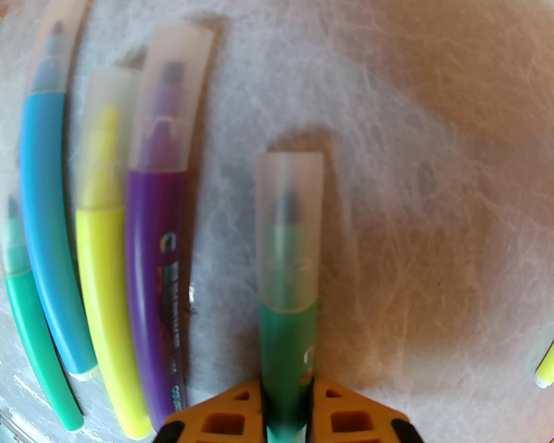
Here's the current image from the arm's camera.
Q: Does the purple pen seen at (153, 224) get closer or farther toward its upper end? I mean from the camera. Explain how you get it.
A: Ends: upper (185, 22); lower (170, 430)
Axis, lower to upper (right, down, forward): [0.12, -0.98, -0.16]
Result: closer
